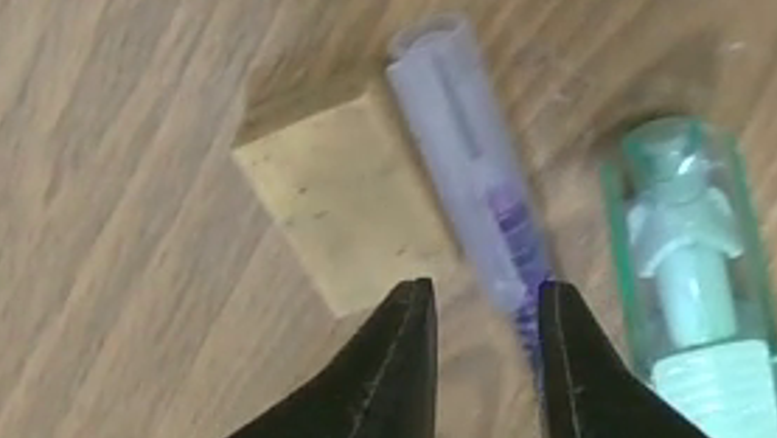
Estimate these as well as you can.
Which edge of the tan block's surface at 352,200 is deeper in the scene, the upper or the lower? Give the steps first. Normal (right, down, forward): (-0.06, 0.53, -0.84)
Result: the lower edge
